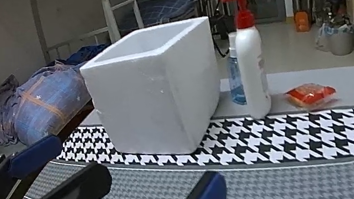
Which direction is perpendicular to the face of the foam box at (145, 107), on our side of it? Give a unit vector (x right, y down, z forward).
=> [-0.40, 0.51, -0.76]
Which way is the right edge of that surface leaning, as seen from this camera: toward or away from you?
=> Toward
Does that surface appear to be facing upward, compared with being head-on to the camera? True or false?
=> False
